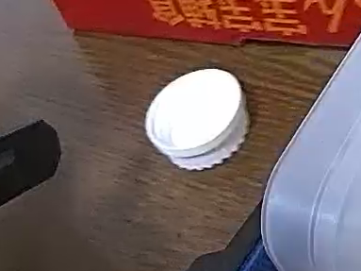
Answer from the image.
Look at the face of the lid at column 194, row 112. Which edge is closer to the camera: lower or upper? The lower edge.
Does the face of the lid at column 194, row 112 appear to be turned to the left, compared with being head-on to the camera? Yes.
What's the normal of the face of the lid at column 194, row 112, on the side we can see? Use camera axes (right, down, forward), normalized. (-0.45, -0.57, -0.69)
